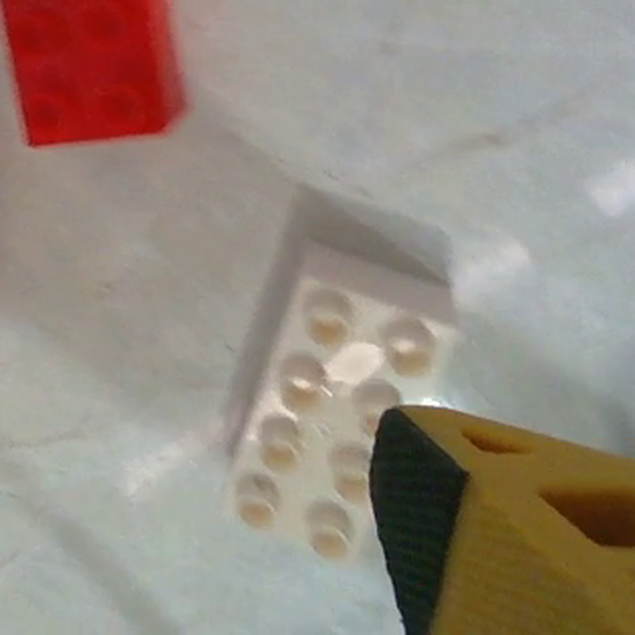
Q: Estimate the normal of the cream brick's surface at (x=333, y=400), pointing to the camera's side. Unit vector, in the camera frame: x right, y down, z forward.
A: x=-0.10, y=0.42, z=-0.90
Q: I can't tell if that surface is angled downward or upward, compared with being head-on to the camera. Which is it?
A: Downward.
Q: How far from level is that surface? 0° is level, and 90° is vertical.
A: 3 deg.
